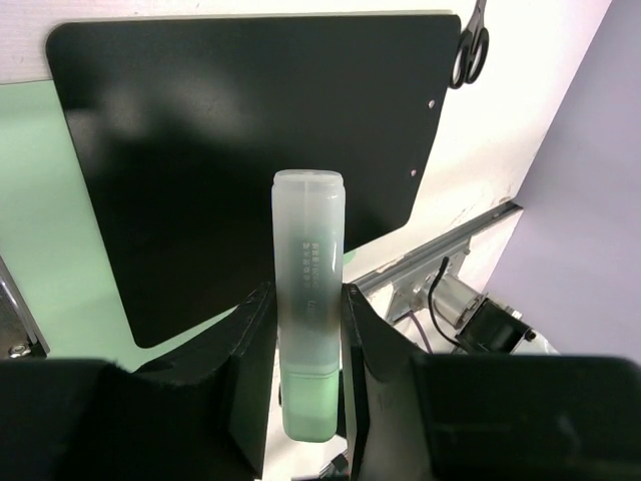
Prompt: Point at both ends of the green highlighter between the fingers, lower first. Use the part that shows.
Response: 308,442 and 312,169

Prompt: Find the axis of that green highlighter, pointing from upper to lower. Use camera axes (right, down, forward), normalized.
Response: [-0.02, 0.92, 0.40]

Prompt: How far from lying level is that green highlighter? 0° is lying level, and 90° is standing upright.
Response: 14 deg

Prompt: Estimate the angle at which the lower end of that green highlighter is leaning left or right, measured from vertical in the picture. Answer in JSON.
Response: {"direction": "left", "degrees": 1}

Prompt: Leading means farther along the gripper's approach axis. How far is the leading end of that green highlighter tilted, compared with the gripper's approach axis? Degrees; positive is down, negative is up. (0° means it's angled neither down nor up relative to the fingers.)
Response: -63

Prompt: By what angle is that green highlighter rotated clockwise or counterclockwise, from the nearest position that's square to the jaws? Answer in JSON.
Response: {"direction": "clockwise", "degrees": 2}

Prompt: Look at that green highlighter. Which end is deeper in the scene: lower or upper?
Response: lower

